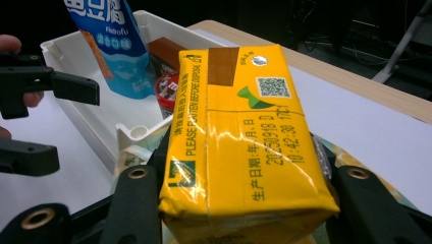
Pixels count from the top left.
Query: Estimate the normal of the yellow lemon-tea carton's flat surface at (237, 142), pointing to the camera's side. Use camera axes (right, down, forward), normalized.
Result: [-0.05, -0.60, -0.80]
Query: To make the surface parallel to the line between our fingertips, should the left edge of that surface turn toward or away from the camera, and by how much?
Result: Turn it toward the camera by 3 degrees
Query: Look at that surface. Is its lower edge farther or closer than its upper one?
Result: Closer
